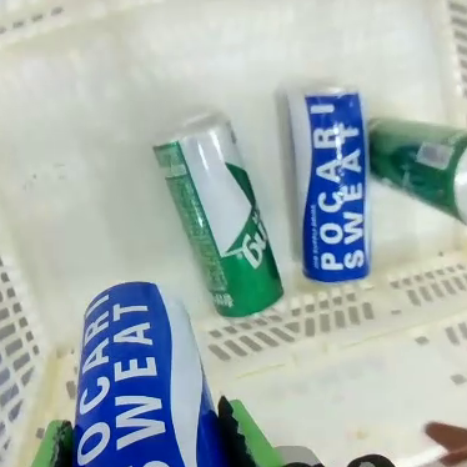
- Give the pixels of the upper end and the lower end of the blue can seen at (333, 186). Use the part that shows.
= (323, 89) and (337, 282)
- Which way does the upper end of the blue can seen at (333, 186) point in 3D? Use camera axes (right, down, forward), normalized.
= x=-0.12, y=-0.94, z=-0.31
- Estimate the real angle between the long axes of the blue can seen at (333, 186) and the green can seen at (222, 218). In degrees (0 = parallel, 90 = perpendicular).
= 10 degrees
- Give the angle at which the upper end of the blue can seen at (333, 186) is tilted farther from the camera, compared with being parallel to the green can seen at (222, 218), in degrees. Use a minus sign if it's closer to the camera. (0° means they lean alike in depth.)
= 4
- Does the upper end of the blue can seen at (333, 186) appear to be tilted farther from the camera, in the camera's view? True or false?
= false
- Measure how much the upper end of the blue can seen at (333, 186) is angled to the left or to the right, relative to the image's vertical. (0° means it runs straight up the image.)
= 4 degrees to the left
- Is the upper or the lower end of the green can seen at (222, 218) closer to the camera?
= the upper end
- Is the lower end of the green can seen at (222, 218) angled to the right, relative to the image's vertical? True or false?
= true
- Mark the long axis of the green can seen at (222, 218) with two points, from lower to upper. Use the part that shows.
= (254, 314) and (189, 122)
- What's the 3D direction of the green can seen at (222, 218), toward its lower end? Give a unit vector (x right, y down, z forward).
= x=0.29, y=0.90, z=0.34
